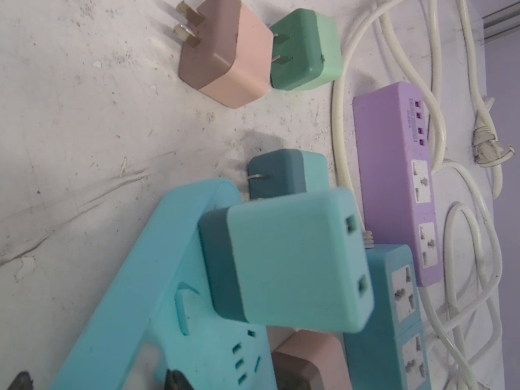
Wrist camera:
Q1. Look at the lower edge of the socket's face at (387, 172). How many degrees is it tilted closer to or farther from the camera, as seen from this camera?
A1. 4 degrees closer.

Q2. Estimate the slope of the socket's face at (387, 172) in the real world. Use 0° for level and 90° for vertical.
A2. 87 degrees.

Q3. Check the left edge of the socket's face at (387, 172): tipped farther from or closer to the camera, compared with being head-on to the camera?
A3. Farther.

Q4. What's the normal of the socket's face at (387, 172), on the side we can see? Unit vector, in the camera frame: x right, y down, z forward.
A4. (-0.52, -0.02, -0.85)

